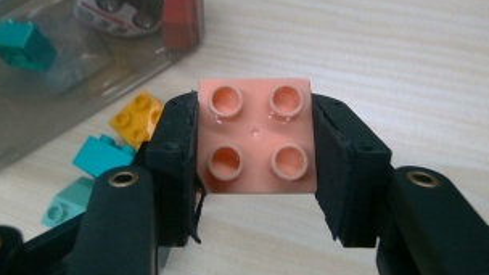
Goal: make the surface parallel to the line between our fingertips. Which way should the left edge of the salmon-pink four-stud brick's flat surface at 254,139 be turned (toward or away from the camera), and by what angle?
turn it 4 degrees toward the camera
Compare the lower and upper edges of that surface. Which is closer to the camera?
lower
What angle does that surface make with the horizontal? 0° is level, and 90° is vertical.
10 degrees
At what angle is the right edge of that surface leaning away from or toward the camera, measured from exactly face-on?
2 degrees away
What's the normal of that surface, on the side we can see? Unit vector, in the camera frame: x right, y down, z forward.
(0.00, -0.17, -0.99)
